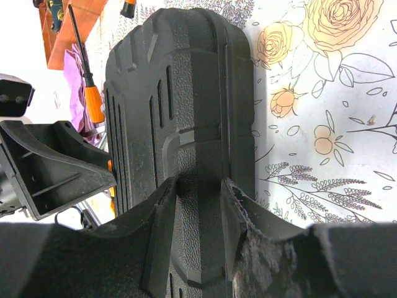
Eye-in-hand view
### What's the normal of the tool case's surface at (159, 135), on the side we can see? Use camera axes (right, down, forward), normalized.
(-0.78, 0.11, -0.61)

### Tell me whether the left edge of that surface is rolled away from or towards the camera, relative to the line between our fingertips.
away from the camera

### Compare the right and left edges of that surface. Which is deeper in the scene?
the left edge

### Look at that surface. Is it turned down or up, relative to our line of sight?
down

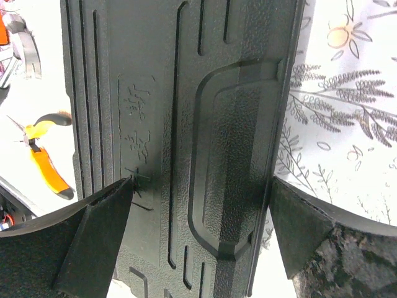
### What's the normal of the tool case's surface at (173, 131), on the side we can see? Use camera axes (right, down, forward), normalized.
(-0.56, 0.22, -0.80)

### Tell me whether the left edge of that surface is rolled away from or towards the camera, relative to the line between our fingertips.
away from the camera

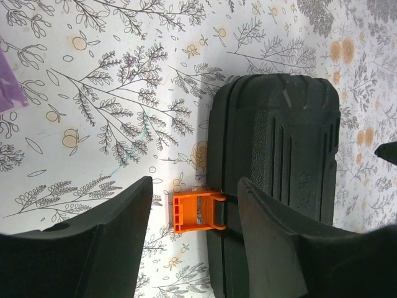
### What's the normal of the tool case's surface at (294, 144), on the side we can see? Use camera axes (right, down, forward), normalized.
(0.57, 0.08, -0.82)

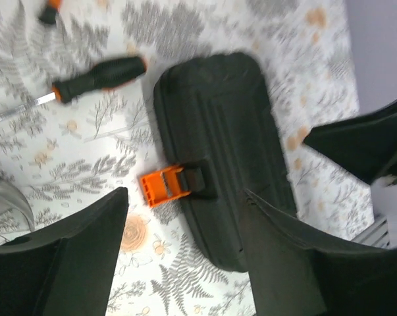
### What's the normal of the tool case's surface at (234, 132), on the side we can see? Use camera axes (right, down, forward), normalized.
(0.58, -0.05, -0.82)

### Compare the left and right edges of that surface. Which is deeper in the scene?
the right edge

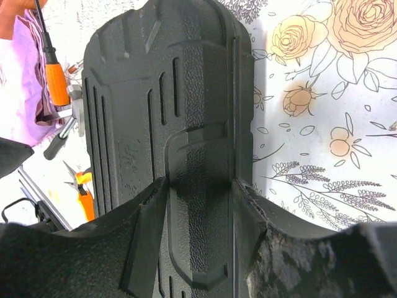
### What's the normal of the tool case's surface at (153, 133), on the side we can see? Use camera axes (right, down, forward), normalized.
(-0.67, 0.14, -0.73)

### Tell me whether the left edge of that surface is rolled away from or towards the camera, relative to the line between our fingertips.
away from the camera

